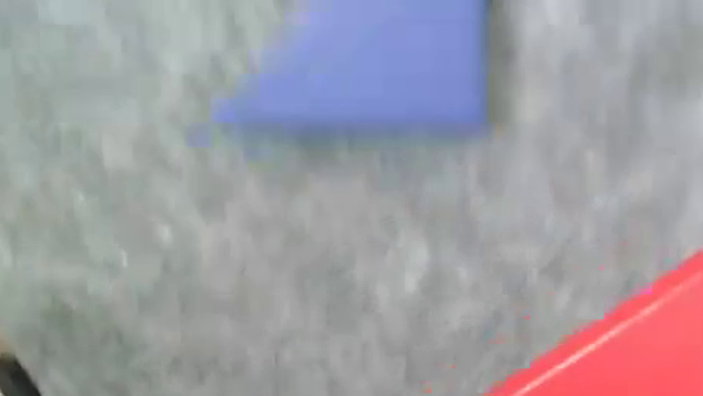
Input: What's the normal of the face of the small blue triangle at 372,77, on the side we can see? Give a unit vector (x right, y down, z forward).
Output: [-0.25, 0.21, -0.94]
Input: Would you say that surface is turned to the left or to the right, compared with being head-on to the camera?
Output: Left.
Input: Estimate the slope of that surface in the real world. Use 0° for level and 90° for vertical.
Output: 6 degrees.
